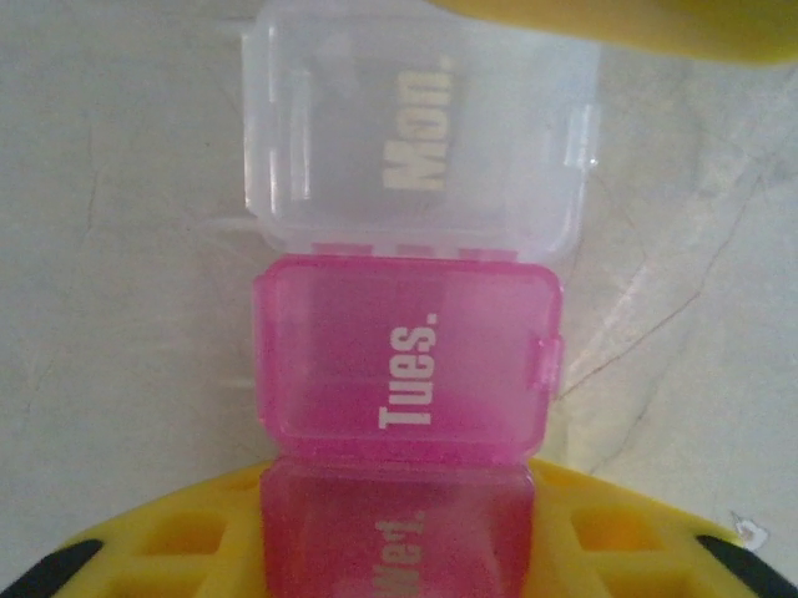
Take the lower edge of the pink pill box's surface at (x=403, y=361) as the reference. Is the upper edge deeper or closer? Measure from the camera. closer
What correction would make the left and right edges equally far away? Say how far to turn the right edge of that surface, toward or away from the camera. turn it 2° toward the camera
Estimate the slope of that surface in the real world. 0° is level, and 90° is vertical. 2°
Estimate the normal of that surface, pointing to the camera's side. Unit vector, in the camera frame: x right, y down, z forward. x=0.02, y=0.24, z=-0.97
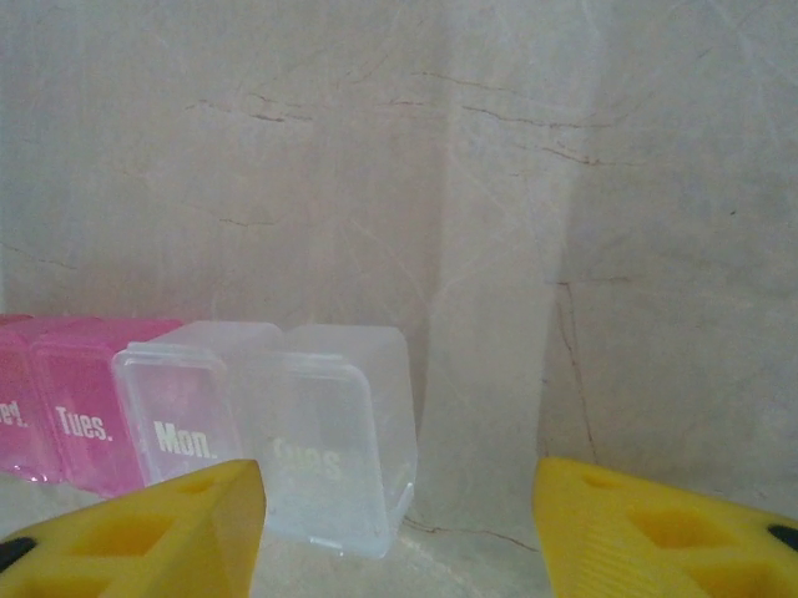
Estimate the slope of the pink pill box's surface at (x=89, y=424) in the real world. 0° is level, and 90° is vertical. 12°
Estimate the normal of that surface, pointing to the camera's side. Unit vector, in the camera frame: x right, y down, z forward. x=-0.37, y=0.19, z=-0.91
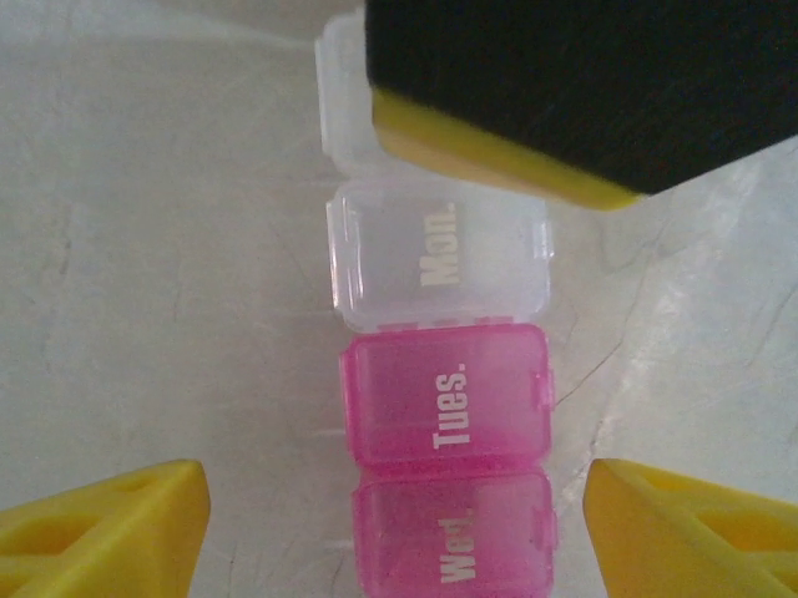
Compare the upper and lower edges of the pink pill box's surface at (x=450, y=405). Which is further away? lower
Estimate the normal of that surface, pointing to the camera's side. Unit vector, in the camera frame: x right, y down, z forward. x=0.05, y=0.12, z=-0.99
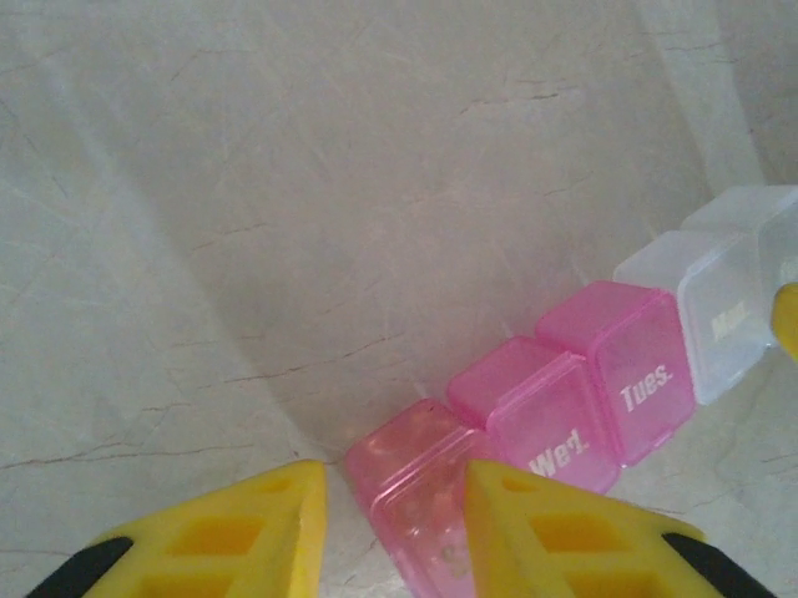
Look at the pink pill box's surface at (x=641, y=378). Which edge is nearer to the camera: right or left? left
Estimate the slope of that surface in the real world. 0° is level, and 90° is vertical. 5°
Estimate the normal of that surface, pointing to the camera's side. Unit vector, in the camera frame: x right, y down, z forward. x=0.33, y=0.05, z=-0.94
